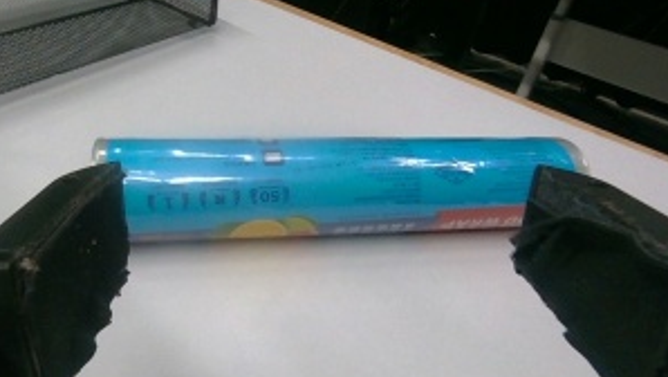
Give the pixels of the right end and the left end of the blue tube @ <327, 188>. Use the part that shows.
<584, 188> and <95, 189>
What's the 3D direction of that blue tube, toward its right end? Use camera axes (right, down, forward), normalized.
[0.95, 0.00, 0.30]
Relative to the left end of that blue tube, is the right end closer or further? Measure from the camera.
Further
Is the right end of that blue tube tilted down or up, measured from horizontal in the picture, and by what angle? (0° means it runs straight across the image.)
0 degrees
